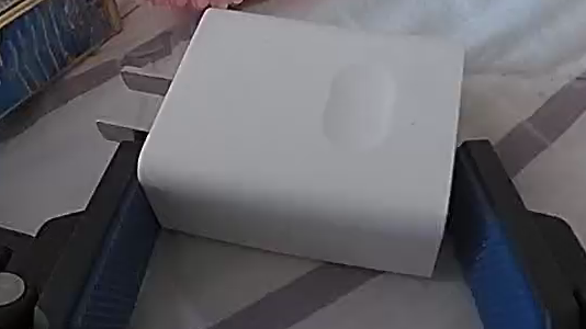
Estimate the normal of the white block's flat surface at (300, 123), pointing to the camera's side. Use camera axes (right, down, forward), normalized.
(-0.09, -0.51, -0.86)
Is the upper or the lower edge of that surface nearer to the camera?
Lower.
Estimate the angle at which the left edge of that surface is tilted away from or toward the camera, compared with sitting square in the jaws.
Away by 5°.
